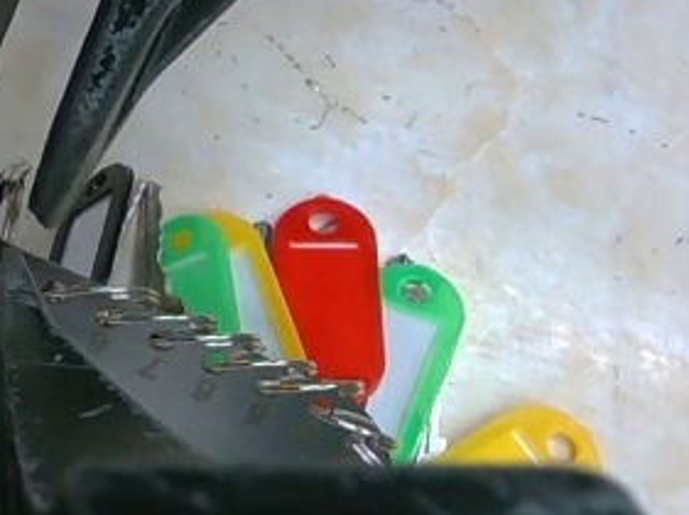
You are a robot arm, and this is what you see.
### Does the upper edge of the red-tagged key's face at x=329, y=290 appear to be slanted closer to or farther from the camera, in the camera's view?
Farther.

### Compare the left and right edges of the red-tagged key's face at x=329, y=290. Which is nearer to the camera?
Left.

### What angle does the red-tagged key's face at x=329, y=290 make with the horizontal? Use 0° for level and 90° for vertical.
4 degrees.

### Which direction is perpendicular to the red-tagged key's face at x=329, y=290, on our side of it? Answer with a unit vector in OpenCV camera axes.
[0.16, -0.37, -0.91]

